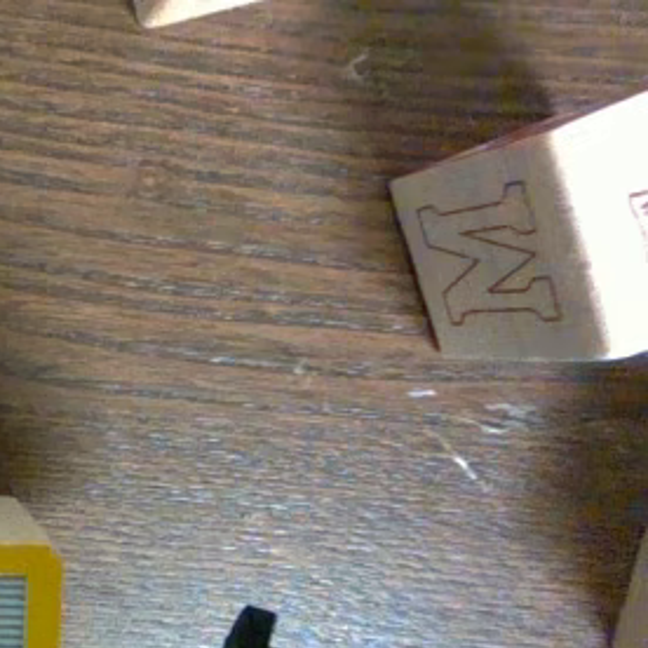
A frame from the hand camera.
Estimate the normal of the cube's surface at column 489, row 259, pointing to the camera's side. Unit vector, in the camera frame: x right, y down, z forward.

(-0.84, 0.30, -0.45)

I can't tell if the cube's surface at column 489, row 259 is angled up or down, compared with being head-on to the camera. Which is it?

Down.

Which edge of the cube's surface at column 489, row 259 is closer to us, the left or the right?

Right.

